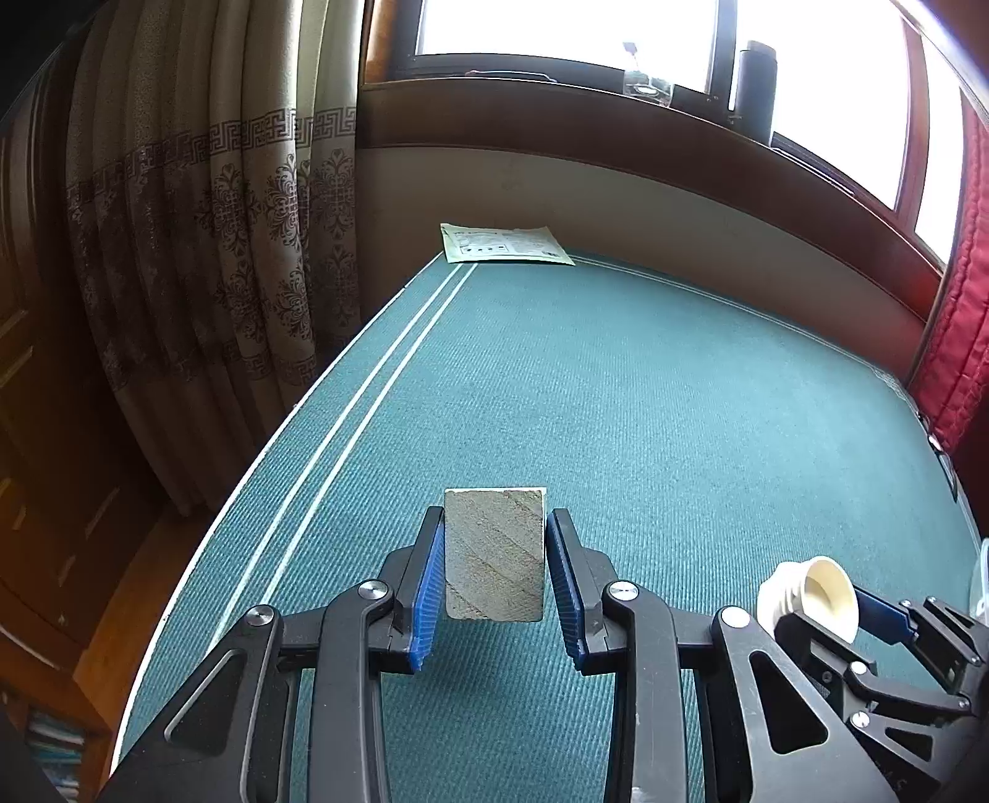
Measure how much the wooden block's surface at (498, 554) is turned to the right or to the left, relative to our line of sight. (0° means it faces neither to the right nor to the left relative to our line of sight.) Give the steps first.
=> Normal (right, down, forward): x=-0.14, y=-0.32, z=-0.94
Result: to the left by 8 degrees
